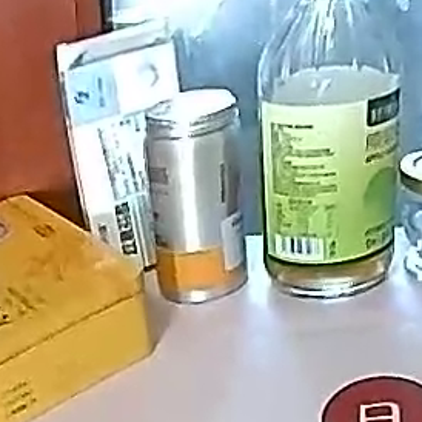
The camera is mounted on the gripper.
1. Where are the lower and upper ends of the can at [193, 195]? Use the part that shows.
[202, 301] and [188, 90]
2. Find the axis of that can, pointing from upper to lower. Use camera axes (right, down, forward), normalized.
[0.10, 0.93, 0.34]
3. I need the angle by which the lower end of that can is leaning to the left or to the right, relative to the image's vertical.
4° to the right
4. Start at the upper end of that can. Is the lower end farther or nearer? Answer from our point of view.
farther
